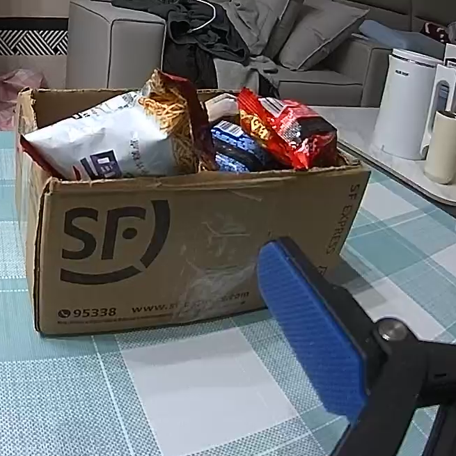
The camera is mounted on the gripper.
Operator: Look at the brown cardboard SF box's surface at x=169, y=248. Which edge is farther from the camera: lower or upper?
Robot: Lower
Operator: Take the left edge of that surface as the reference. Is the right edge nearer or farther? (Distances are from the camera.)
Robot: Farther
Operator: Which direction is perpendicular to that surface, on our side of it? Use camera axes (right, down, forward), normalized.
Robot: (0.41, 0.57, -0.71)
